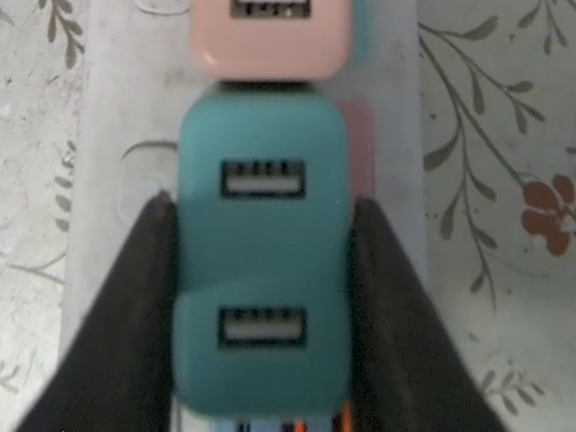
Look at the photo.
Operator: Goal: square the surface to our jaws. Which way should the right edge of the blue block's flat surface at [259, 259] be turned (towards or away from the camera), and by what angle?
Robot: turn it towards the camera by 1°
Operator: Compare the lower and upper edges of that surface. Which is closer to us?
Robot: upper
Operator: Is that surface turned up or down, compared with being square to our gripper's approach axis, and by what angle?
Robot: up by 40°
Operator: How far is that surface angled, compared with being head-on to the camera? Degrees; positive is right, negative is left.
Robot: 1
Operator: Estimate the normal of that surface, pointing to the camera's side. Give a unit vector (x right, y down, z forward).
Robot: [0.06, 0.24, -0.97]
